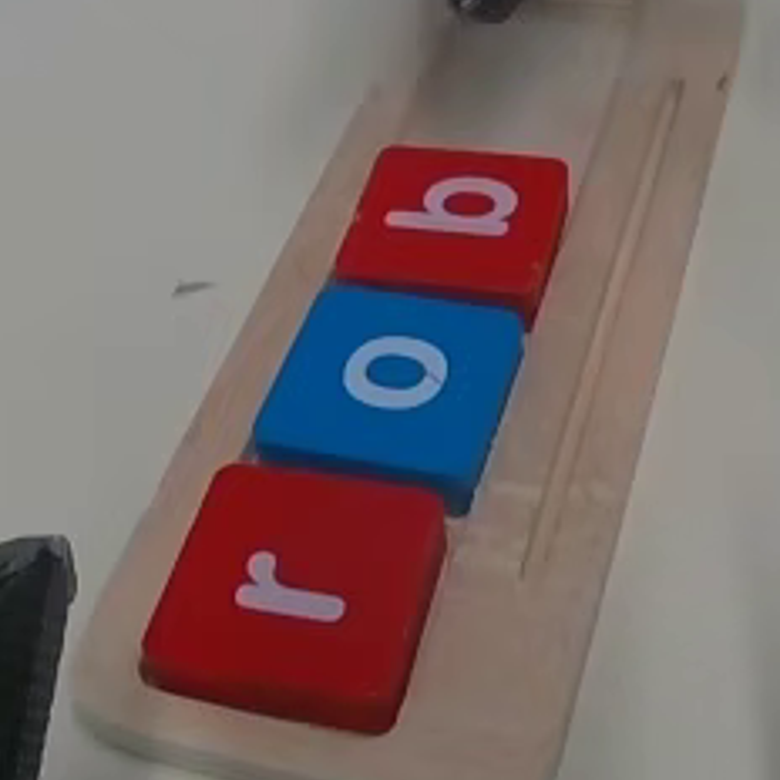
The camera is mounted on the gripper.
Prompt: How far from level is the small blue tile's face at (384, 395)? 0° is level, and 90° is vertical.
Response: 2°.

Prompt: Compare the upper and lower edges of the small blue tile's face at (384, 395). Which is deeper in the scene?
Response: Upper.

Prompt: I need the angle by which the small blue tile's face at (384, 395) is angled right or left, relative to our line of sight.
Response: Left by 5°.

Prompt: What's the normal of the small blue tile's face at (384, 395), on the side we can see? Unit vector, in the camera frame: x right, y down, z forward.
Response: (-0.06, -0.69, -0.72)

